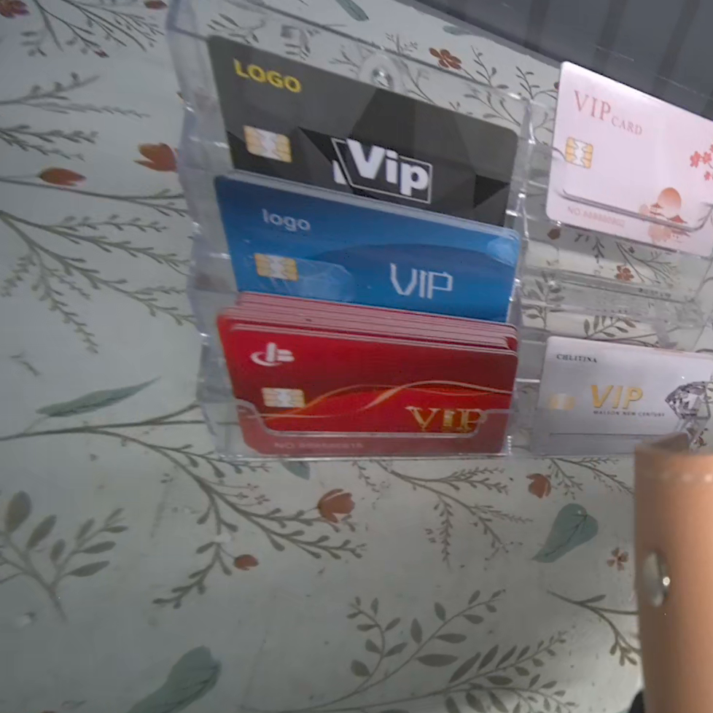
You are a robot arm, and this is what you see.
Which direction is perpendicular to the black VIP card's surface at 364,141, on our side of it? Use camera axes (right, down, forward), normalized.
(-0.07, 0.68, -0.73)

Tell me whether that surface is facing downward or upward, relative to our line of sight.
Down

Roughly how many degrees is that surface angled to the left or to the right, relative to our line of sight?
6 degrees left

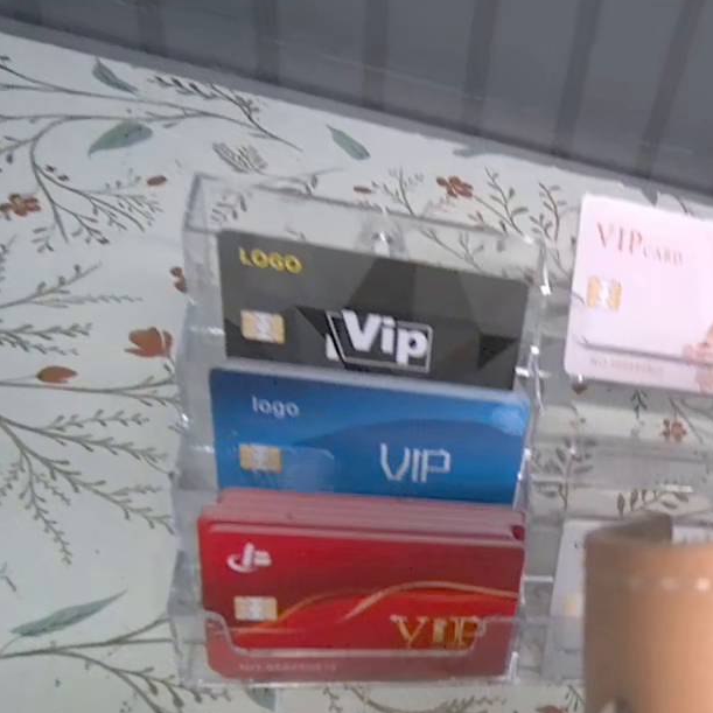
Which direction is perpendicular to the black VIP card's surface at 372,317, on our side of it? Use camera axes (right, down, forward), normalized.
(-0.08, 0.51, -0.86)

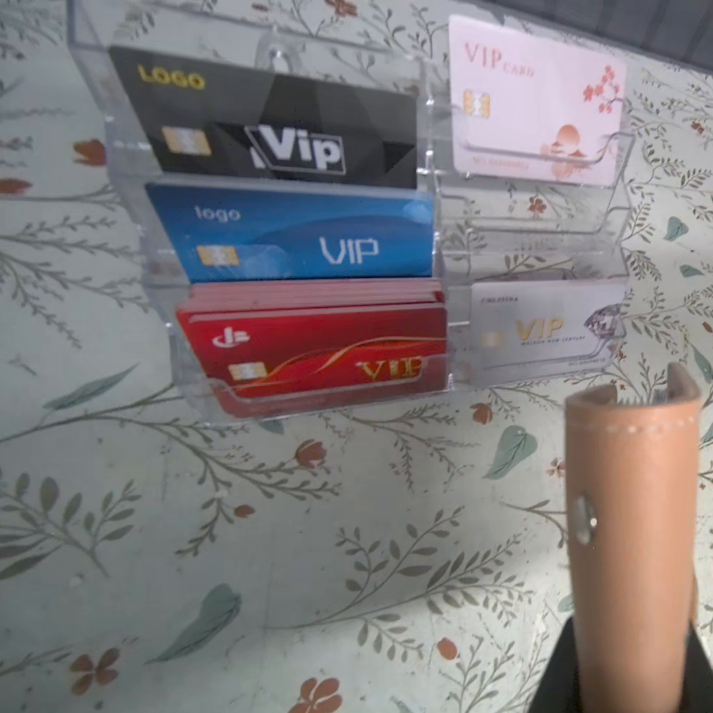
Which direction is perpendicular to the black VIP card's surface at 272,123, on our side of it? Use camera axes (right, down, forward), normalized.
(0.10, 0.76, -0.64)

